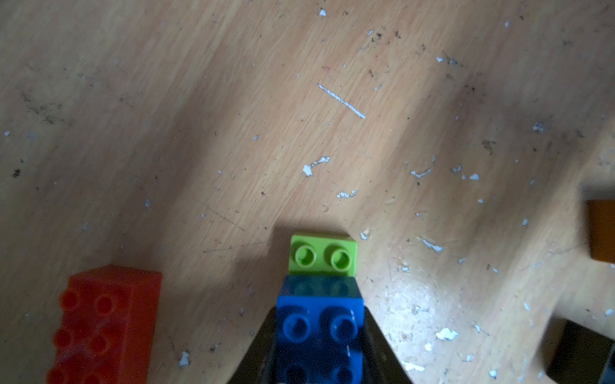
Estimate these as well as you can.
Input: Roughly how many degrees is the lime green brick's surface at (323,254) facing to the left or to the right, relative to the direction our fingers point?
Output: 0 deg
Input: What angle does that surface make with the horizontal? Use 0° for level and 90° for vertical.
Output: 4 deg
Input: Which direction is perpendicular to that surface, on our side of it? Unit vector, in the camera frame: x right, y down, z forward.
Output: x=-0.04, y=-0.11, z=-0.99
